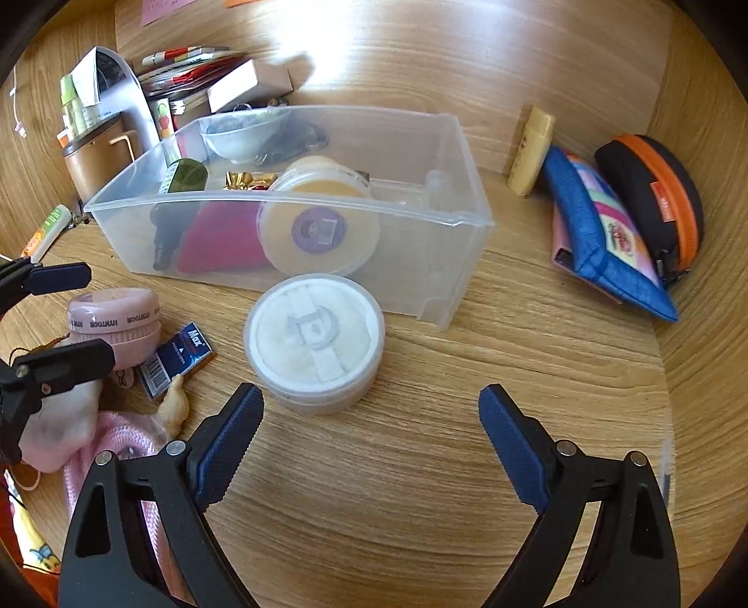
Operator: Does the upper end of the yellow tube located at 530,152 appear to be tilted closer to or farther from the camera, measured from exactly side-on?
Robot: closer
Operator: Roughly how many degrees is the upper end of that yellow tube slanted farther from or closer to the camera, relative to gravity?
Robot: closer by 1 degree
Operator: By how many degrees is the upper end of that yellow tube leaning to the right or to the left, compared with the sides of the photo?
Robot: right by 18 degrees
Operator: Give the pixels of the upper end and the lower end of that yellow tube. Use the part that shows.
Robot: 544,109 and 515,195
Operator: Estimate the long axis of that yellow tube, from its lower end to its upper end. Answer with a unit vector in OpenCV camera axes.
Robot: x=0.04, y=-0.60, z=-0.80
